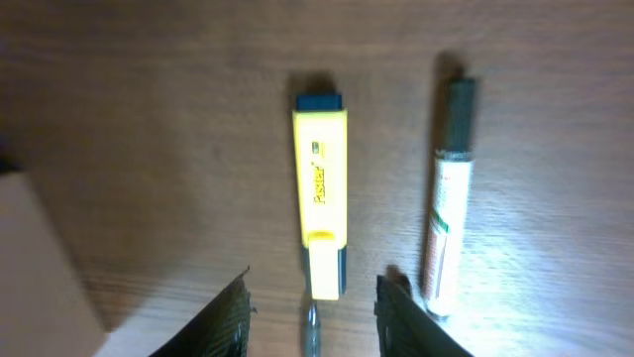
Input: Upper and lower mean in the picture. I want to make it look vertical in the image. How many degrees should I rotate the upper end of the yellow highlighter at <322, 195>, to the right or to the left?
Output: turn it 1 deg right
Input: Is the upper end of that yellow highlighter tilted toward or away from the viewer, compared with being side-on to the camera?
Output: toward
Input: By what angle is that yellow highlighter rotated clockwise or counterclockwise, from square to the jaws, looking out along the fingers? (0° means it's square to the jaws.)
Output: 2 deg CCW
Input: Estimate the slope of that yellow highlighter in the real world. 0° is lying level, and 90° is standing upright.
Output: 0 deg
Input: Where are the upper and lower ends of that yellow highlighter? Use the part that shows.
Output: <320, 94> and <324, 300>
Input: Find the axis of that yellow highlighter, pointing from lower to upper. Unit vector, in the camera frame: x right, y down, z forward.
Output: x=-0.03, y=-0.93, z=-0.37
